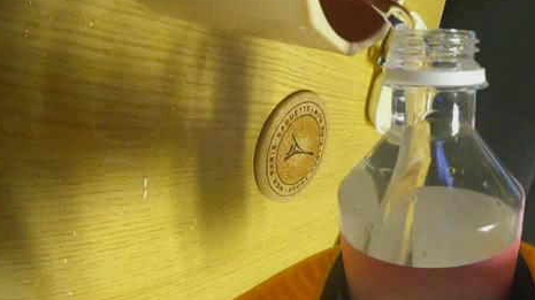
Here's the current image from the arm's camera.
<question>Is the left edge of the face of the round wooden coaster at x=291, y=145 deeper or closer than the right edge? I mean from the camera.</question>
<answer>Closer.</answer>
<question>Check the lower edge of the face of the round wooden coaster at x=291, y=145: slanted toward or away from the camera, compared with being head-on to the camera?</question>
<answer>Away.</answer>
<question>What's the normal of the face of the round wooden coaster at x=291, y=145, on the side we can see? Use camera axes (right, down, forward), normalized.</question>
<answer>[0.76, 0.21, -0.62]</answer>
